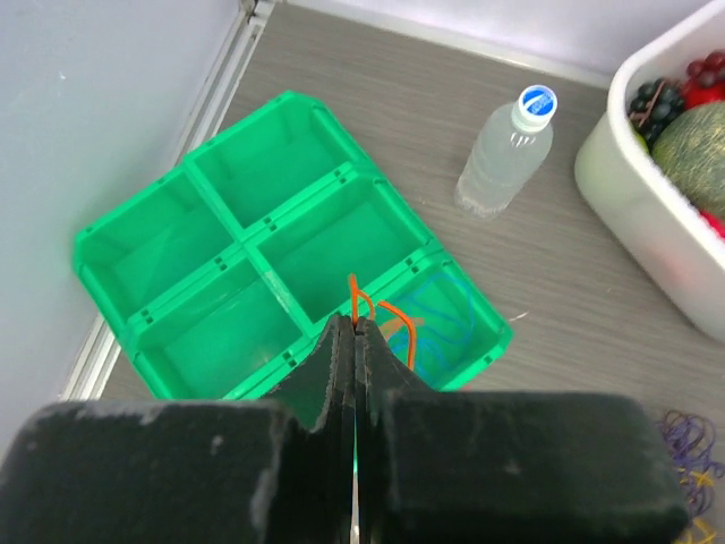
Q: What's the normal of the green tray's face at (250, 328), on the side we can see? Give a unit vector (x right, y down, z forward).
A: [-0.02, -0.23, -0.97]
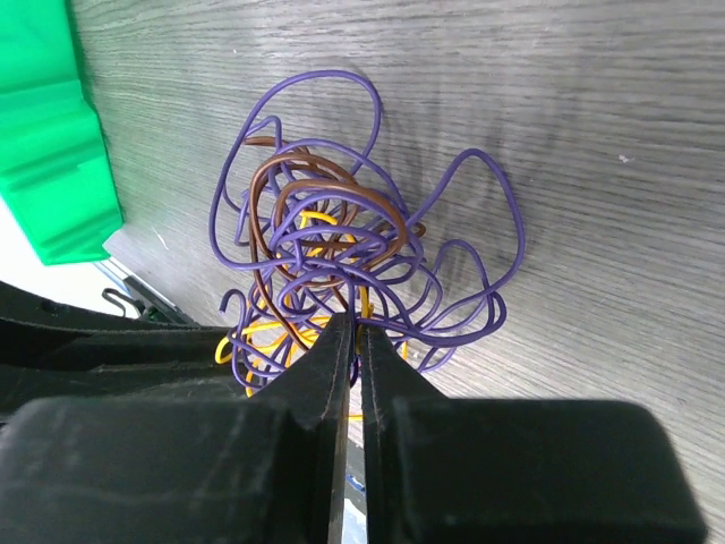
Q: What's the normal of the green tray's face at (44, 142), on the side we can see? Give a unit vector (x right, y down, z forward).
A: [0.76, 0.64, -0.11]
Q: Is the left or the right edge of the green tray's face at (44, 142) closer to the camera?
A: the left edge
